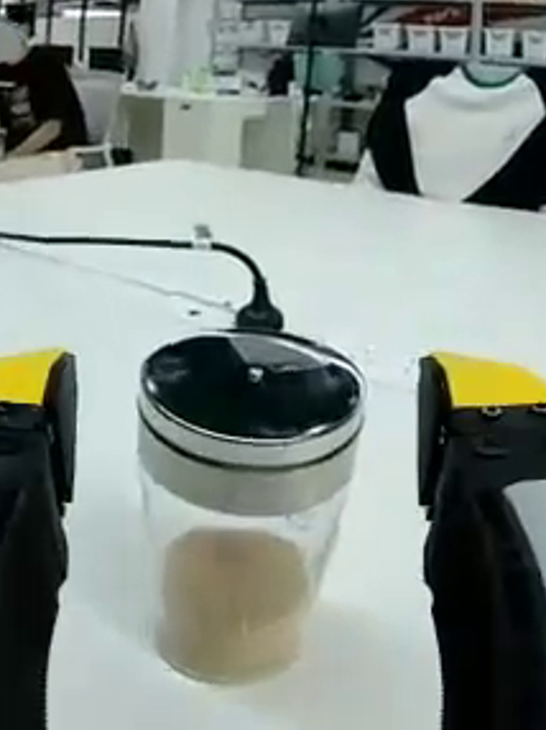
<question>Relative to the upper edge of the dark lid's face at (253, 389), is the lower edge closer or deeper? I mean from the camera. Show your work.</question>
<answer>Normal (right, down, forward): x=0.08, y=-0.84, z=-0.53
Result: Closer</answer>
